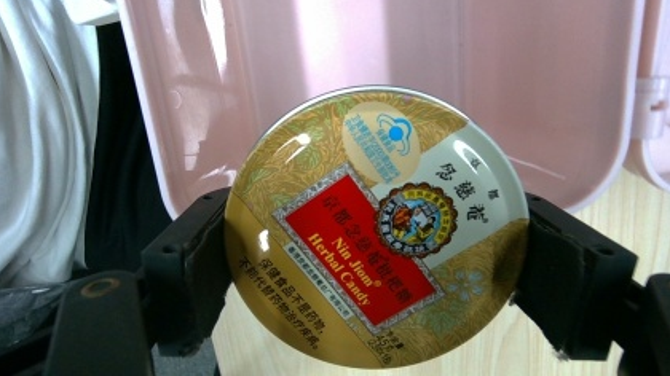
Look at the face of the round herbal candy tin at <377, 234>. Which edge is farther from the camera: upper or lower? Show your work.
Normal (right, down, forward): (-0.04, 0.26, -0.97)
Result: lower
